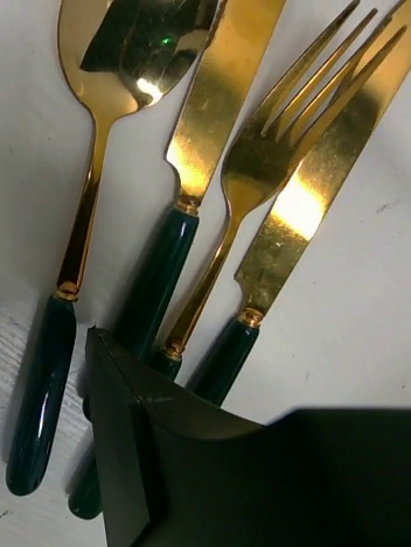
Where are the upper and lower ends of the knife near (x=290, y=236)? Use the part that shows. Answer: (x=404, y=29) and (x=202, y=397)
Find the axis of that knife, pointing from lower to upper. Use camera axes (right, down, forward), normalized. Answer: x=0.42, y=-0.90, z=-0.15
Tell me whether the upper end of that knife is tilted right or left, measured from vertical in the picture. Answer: right
